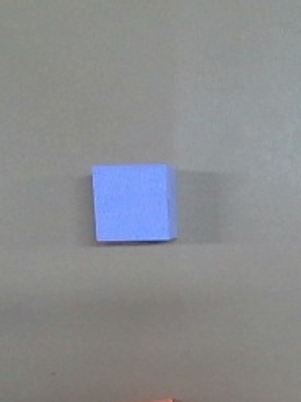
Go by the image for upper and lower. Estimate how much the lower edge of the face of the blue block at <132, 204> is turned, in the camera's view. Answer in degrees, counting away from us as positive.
0

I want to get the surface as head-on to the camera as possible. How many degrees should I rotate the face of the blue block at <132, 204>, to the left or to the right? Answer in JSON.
{"turn": "right", "degrees": 12}

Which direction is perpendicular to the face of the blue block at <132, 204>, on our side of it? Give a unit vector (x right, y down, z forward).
x=-0.17, y=0.00, z=-0.98

